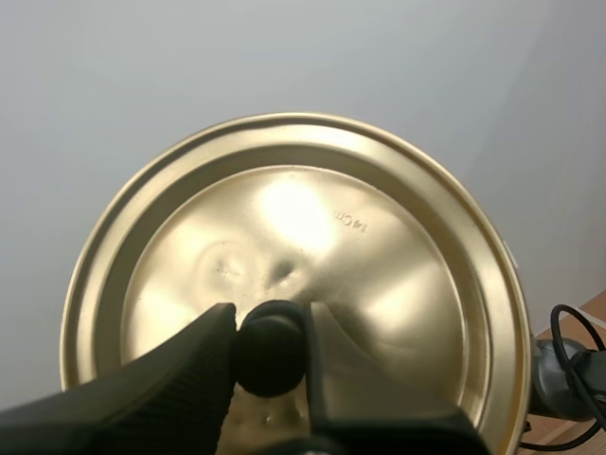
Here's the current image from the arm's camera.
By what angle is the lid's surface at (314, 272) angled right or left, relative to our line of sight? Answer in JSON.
{"direction": "left", "degrees": 6}
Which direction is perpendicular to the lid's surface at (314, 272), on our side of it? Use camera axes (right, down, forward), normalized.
(-0.13, -0.13, -0.98)
